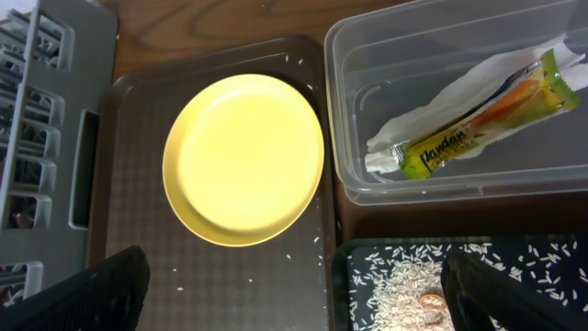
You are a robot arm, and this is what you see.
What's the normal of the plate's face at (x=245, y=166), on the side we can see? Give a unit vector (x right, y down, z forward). [-0.27, -0.18, -0.95]
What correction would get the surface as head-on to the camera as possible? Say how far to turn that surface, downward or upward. turn it down by 11 degrees
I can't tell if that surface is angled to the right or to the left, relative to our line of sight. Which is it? left
